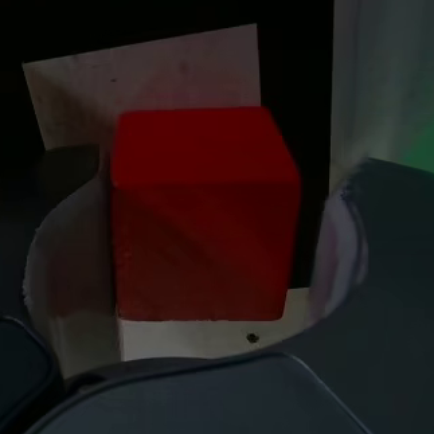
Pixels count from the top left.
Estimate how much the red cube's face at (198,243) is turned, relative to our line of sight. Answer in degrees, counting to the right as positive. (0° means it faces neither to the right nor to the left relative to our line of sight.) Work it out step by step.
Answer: Normal (right, down, forward): (0.13, 0.45, -0.88)
Result: 6
